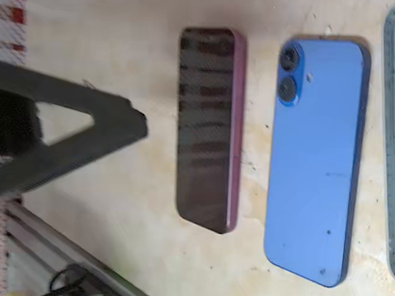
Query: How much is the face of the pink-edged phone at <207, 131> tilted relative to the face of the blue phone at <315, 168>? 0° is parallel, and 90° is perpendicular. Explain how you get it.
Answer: Normal (right, down, forward): [-0.82, 0.04, -0.57]
Other normal: [-0.84, 0.01, -0.55]
Result: 2 deg
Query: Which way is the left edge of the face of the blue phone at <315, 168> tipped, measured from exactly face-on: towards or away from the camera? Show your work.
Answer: Normal (right, down, forward): [-0.84, 0.01, -0.55]
Result: away
